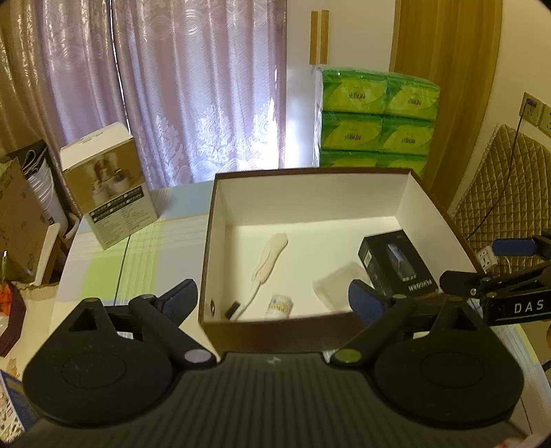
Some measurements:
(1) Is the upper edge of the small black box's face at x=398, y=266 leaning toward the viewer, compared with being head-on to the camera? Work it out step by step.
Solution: Normal (right, down, forward): [-0.03, -0.71, -0.70]
Result: No.
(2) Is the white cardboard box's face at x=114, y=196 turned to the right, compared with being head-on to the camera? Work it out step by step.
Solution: Normal (right, down, forward): [0.70, 0.51, -0.50]
Result: Yes.
